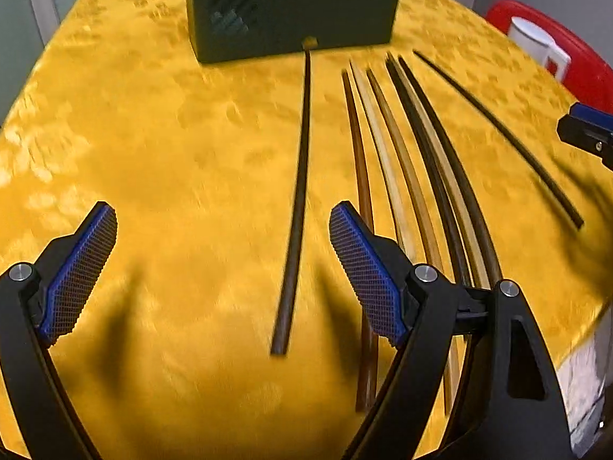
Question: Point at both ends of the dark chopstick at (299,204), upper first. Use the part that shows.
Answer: (308,50) and (277,355)

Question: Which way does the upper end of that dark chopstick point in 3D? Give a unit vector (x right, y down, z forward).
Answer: x=0.06, y=-0.85, z=0.53

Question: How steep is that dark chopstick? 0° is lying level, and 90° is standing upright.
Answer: 0 deg

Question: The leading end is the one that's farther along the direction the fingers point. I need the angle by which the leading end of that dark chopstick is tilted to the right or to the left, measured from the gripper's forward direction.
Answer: Right by 15 deg

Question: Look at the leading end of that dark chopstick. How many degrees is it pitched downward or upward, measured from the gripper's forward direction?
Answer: Up by 26 deg

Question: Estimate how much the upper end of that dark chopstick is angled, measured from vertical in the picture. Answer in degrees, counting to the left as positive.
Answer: -6

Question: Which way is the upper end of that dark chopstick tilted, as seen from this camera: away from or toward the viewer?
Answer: Away

